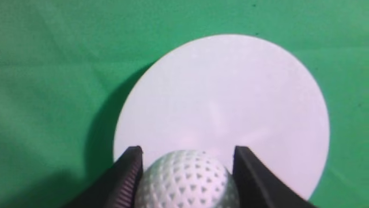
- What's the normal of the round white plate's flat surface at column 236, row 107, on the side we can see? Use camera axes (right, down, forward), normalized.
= x=0.07, y=0.17, z=-0.98
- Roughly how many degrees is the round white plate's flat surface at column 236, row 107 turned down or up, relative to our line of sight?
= down by 11 degrees
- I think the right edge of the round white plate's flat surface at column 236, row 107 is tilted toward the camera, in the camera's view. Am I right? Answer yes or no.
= no
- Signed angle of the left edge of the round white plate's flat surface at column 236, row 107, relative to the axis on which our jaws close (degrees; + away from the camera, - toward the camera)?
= -4
